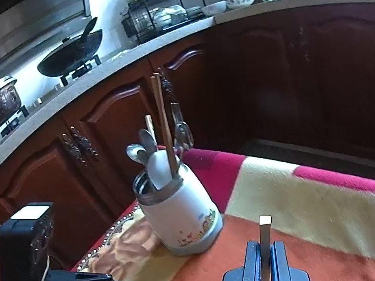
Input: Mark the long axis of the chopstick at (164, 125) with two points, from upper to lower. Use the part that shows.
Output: (154, 73) and (176, 176)
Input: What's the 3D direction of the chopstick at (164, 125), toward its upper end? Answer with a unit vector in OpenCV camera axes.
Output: (-0.20, -0.93, -0.31)
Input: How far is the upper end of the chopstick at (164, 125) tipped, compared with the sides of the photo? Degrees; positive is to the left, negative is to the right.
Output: 12
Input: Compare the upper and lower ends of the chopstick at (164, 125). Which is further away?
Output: lower
